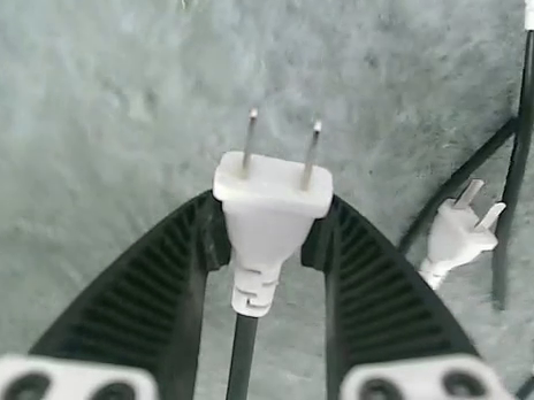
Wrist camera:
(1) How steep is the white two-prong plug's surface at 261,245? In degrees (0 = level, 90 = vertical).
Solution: 15 degrees
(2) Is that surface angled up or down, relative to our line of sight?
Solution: down
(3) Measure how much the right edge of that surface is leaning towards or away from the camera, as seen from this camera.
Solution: towards by 10 degrees
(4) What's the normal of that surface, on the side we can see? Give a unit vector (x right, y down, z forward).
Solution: x=-0.11, y=0.69, z=-0.72
